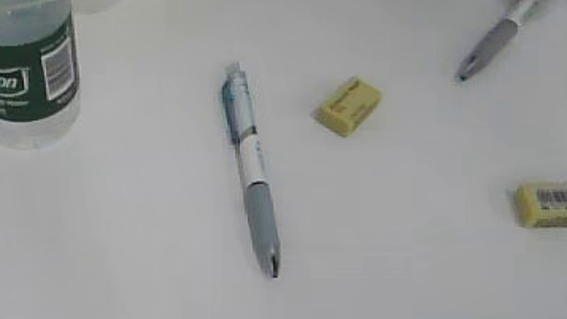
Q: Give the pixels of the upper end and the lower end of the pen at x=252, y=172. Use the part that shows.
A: x=231, y=64 and x=273, y=277
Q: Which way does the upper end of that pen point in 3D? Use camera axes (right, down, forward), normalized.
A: x=-0.18, y=-0.77, z=0.61
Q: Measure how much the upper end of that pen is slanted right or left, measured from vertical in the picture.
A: Left by 11 degrees
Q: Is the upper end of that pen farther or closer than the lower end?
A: Farther
